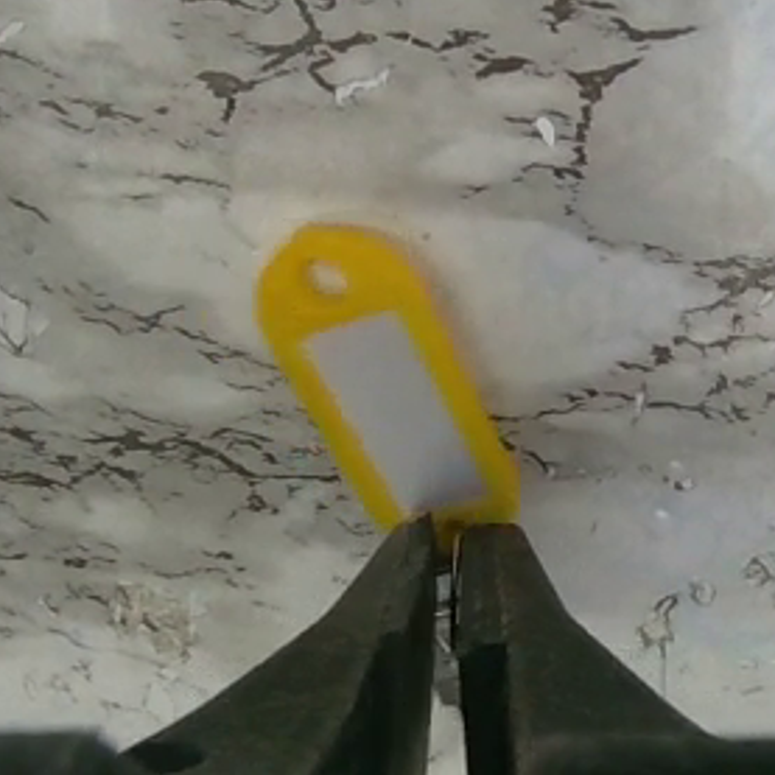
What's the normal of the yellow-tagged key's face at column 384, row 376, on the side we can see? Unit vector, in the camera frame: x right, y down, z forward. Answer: [-0.18, 0.47, -0.87]
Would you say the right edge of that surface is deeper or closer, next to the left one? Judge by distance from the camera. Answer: Closer.
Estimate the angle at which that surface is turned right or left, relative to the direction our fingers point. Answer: Left by 6 deg.
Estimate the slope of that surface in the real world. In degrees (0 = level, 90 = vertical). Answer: 3 deg.
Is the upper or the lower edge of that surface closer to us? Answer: Upper.
